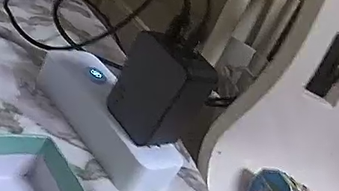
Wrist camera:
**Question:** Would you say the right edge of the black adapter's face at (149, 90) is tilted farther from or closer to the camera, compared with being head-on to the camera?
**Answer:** closer

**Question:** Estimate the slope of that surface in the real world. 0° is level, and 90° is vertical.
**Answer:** 90°

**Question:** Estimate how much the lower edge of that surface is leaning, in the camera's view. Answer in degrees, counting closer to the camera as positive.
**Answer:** -4

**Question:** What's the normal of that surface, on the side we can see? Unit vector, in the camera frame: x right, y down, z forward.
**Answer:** [-0.57, 0.05, -0.82]

